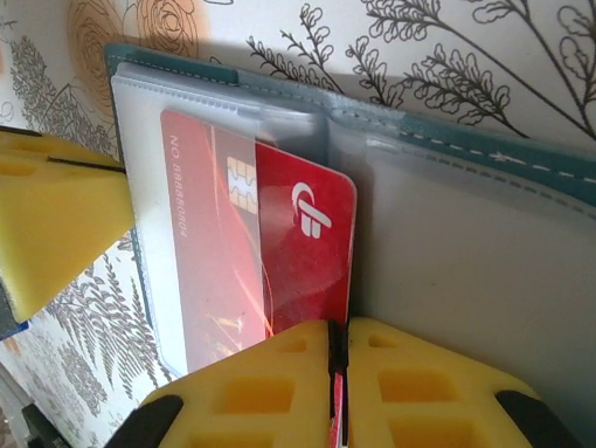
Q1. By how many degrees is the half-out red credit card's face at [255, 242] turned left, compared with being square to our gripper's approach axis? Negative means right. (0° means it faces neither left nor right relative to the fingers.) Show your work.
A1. Normal (right, down, forward): x=-0.66, y=0.36, z=-0.66
Fingers: x=0.06, y=-0.53, z=0.85
Result: 38

